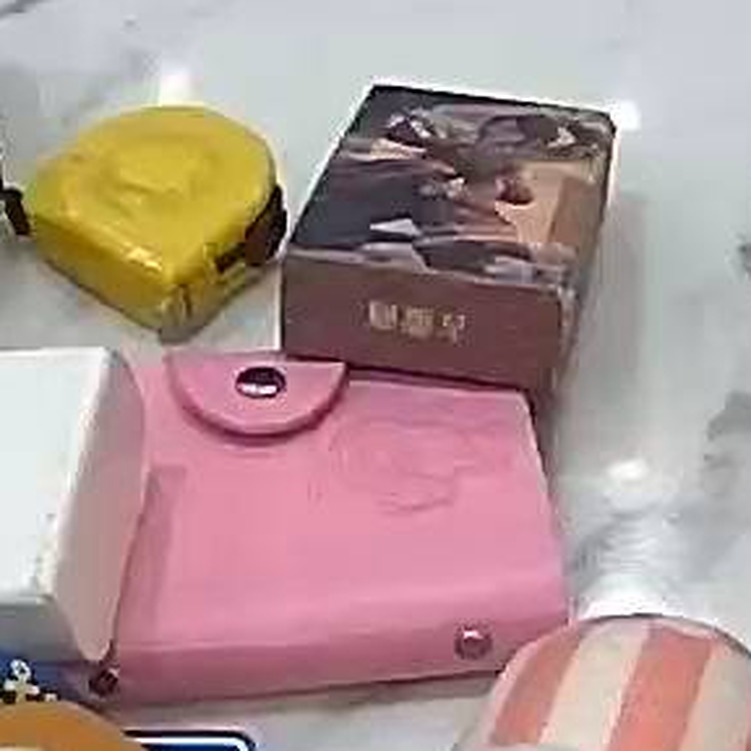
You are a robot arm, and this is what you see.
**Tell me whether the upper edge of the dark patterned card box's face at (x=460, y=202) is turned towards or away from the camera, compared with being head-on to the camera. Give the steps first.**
Normal (right, down, forward): (0.04, -0.85, -0.53)
Result: Away.

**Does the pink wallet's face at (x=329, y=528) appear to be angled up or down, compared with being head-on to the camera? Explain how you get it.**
Normal (right, down, forward): (-0.03, -0.70, -0.71)
Result: Up.

